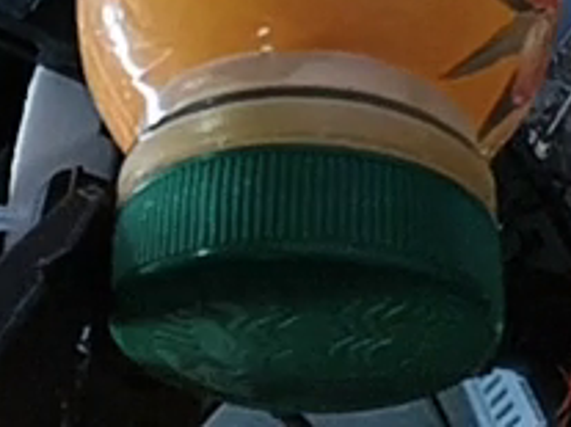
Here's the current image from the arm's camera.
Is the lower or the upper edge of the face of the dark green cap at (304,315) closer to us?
the upper edge
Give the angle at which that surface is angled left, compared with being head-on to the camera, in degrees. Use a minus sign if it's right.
5
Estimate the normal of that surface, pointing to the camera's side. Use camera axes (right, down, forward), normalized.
(-0.06, 0.79, -0.61)
